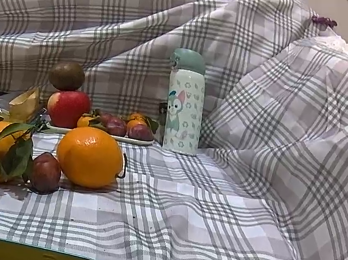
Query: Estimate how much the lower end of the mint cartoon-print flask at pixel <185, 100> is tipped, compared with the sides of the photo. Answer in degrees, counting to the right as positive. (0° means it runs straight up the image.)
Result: -5
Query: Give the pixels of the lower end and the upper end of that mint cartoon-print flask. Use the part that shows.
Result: <179, 152> and <187, 49>
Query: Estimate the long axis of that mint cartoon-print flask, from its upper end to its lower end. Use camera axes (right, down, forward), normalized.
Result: (-0.16, 0.99, 0.00)
